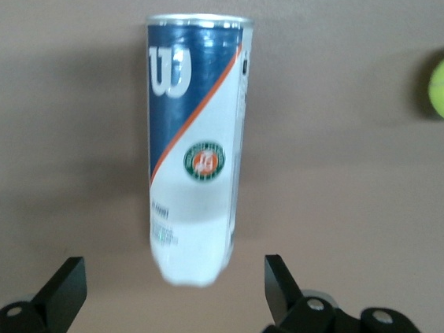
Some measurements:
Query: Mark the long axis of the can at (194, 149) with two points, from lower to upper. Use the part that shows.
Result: (189, 285) and (200, 13)
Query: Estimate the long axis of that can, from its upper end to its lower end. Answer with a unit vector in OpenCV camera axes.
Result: (-0.07, 0.94, 0.35)
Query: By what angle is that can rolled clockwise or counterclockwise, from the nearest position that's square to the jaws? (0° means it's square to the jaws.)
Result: 3 degrees CW
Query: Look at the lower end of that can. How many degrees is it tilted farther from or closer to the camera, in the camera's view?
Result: 21 degrees farther
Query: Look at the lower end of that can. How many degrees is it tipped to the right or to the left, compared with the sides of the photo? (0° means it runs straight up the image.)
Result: 2 degrees left
